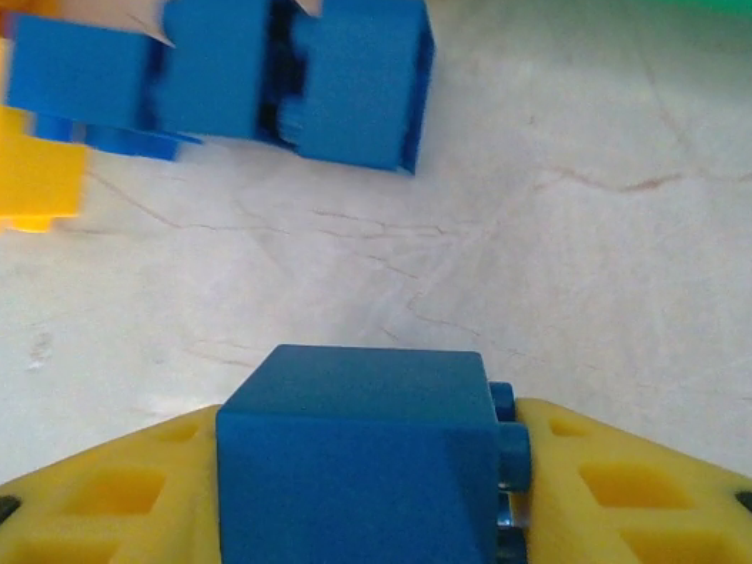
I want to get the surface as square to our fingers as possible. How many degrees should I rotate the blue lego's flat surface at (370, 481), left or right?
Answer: Turn it right by 5 degrees
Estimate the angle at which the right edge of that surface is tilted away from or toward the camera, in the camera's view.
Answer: Toward the camera by 5 degrees
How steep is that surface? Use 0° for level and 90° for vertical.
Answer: 6 degrees
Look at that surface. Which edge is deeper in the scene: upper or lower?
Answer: The lower edge
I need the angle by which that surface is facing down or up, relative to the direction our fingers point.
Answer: Up by 23 degrees
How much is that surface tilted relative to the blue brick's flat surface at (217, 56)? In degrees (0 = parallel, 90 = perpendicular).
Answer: 6 degrees
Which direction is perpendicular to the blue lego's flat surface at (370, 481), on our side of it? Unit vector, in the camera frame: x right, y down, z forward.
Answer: x=-0.07, y=0.17, z=-0.98
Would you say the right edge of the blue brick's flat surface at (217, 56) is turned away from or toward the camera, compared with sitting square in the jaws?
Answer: Toward the camera
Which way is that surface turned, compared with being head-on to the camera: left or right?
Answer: Left
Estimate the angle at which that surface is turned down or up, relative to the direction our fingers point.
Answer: Up by 24 degrees
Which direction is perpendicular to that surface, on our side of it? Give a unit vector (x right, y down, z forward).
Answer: x=-0.16, y=0.13, z=-0.98
